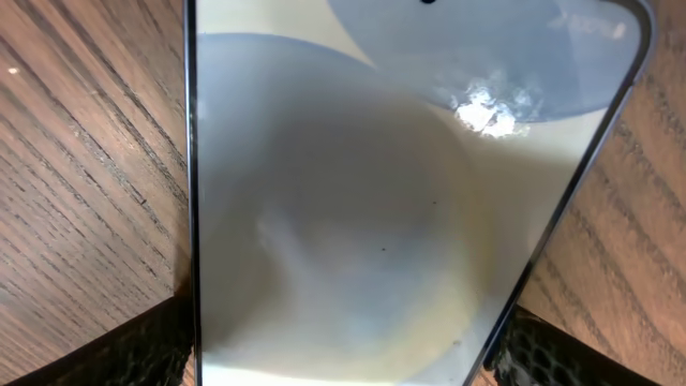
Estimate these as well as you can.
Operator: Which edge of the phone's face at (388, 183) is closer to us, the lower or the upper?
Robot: The upper edge.
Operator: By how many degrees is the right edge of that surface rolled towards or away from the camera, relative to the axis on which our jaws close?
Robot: 0 deg.
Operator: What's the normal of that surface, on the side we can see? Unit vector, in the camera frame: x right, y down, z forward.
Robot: x=-0.01, y=0.42, z=-0.91
